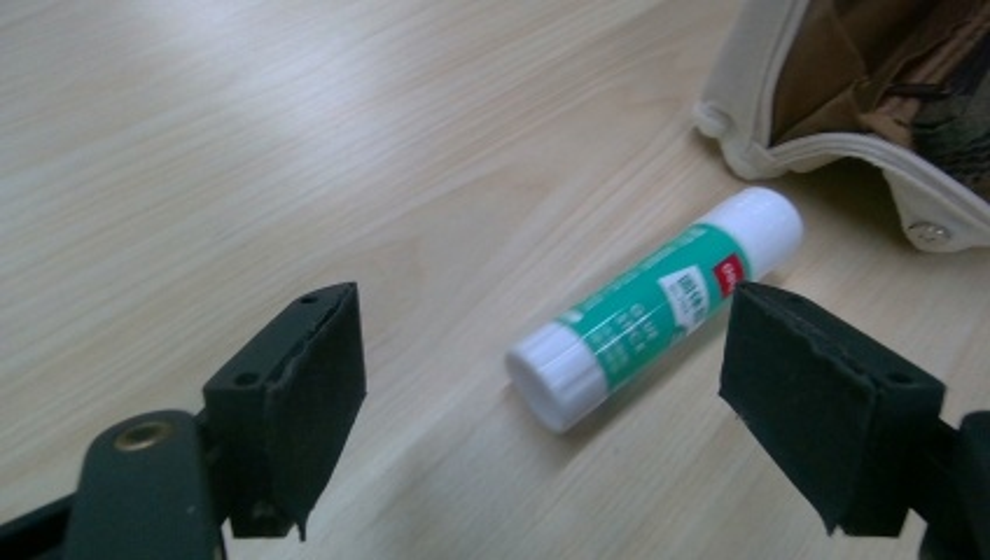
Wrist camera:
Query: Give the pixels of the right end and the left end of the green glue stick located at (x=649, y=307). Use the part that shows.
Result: (x=788, y=201) and (x=526, y=400)
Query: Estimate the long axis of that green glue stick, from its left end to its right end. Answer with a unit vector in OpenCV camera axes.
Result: [0.79, -0.51, 0.34]
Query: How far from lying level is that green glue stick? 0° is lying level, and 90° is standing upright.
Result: 1°
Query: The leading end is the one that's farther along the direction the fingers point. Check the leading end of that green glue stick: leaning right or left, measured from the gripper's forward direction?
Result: right
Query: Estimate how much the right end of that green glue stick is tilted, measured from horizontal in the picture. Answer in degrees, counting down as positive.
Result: -37
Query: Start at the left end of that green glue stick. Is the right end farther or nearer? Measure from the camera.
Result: farther
